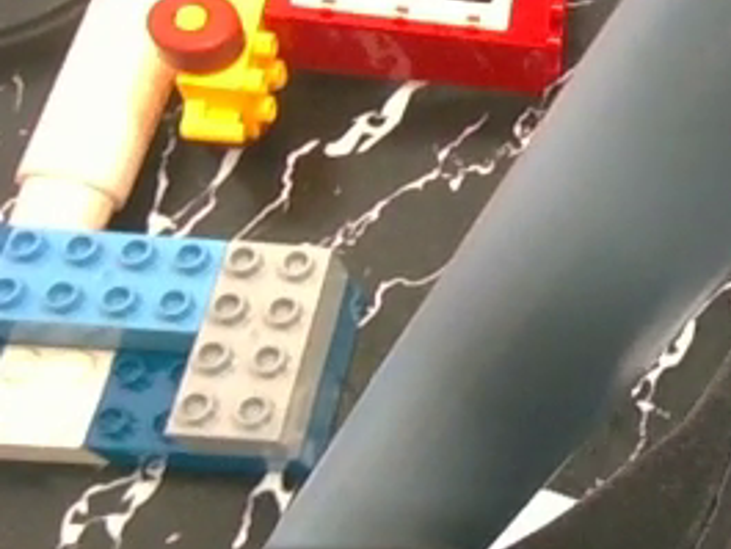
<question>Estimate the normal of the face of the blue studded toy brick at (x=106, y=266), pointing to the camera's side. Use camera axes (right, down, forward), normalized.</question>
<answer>(-0.26, -0.40, -0.88)</answer>
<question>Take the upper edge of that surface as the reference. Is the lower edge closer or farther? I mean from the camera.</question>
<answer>Closer.</answer>
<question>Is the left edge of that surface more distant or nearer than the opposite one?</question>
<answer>More distant.</answer>
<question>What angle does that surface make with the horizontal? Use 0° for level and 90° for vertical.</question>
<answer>3°.</answer>
